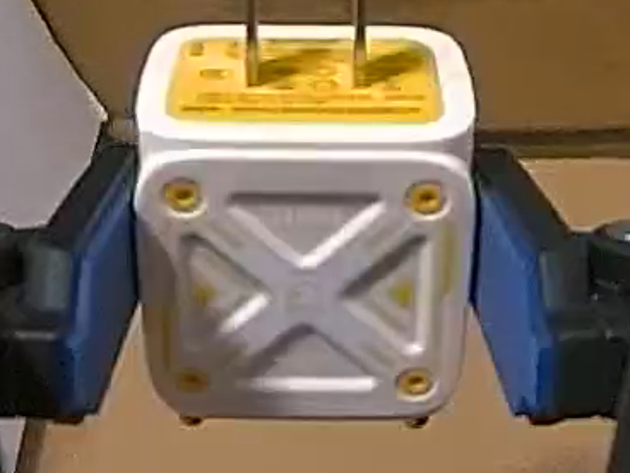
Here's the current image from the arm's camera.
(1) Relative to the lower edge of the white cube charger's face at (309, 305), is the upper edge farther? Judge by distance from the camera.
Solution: no
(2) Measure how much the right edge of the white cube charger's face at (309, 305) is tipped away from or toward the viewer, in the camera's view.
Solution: toward by 1 deg
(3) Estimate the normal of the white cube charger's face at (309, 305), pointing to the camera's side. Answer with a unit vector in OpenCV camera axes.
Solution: [-0.01, 0.48, -0.88]
